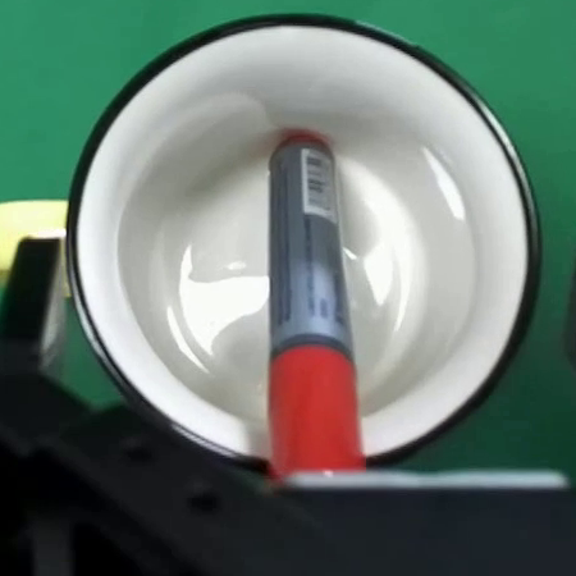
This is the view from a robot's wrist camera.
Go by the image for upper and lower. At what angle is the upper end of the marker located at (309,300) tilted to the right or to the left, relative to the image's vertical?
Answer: 4° to the left
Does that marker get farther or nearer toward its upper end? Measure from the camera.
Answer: Farther
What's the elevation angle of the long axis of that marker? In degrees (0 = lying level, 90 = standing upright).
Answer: 39°
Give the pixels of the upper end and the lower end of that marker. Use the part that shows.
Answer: (297,132) and (322,476)
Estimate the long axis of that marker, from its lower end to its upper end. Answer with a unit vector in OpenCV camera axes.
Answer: [-0.03, -0.70, 0.71]
